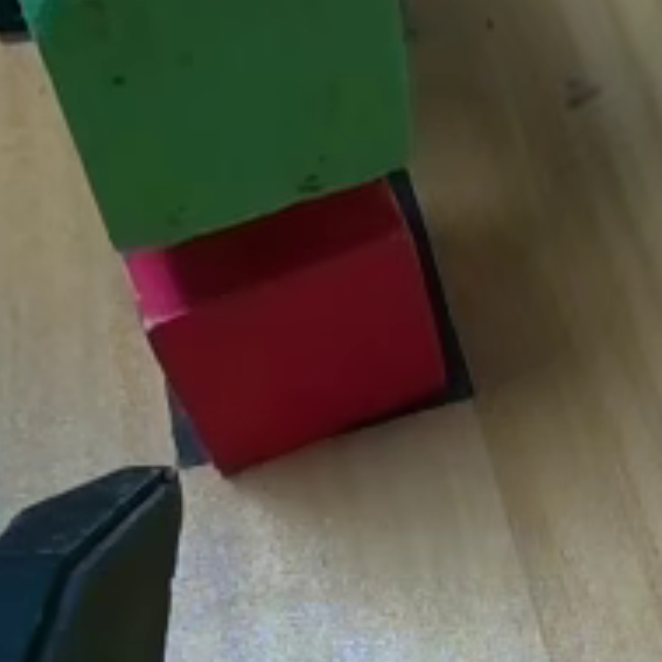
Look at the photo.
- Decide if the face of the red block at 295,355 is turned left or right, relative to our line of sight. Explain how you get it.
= Normal (right, down, forward): [0.29, 0.67, -0.69]
Result: Right
